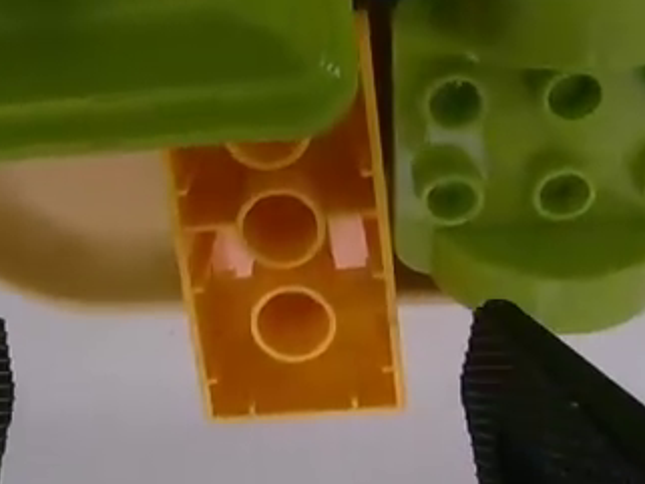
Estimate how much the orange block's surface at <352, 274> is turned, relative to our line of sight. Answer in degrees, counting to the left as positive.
-2
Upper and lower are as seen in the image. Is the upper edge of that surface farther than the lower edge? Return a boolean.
false
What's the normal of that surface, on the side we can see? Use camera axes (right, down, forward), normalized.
(0.00, 0.41, -0.91)
